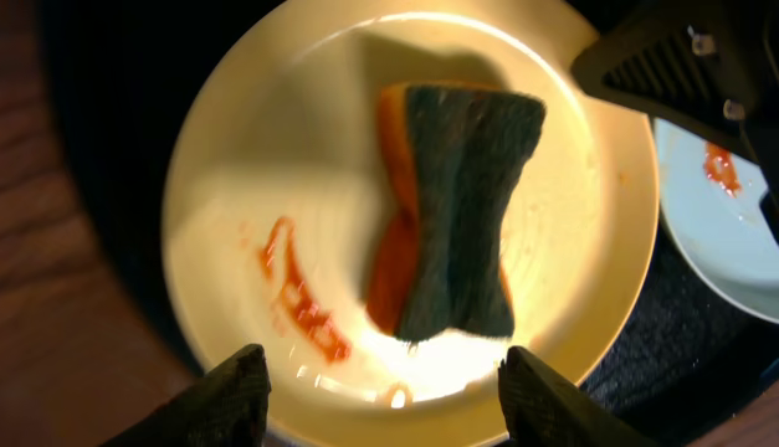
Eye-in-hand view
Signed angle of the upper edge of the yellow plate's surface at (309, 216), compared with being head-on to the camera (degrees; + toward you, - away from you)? 11
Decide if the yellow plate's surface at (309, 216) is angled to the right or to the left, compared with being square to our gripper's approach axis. right
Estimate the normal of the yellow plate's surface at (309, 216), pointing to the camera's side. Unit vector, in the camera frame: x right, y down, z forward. (0.21, 0.20, -0.96)
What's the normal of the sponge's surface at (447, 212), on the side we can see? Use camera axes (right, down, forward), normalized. (0.13, 0.25, -0.96)
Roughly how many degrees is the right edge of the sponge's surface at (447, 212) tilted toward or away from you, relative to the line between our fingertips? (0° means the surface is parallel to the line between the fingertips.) 7° away
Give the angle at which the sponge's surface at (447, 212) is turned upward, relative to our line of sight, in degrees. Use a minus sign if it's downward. -14
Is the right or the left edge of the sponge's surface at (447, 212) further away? right
